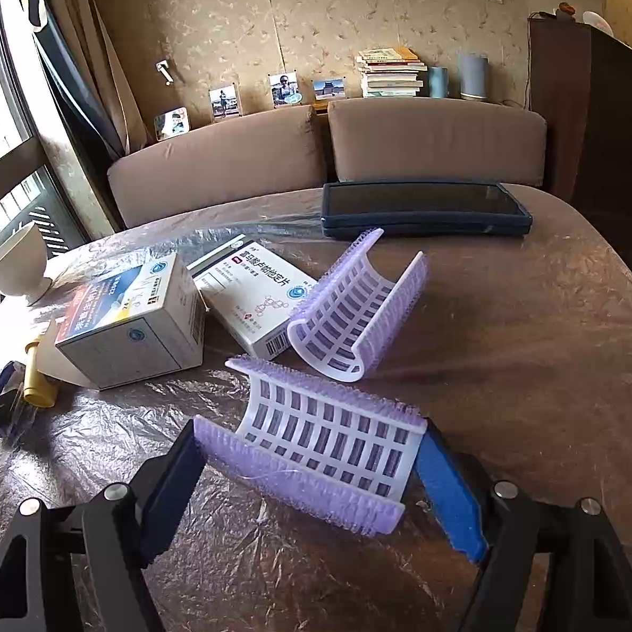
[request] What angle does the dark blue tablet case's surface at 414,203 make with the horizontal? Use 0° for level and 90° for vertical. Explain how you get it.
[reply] Normal (right, down, forward): x=-0.14, y=-0.69, z=-0.71
Up: x=-0.15, y=-0.69, z=-0.71
Result: 1°.
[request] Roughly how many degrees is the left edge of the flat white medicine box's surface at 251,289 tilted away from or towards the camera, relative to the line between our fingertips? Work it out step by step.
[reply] Normal (right, down, forward): x=-0.13, y=-0.69, z=-0.71
Line between the fingertips: x=1.00, y=0.00, z=0.01
Result: 8° away from the camera.
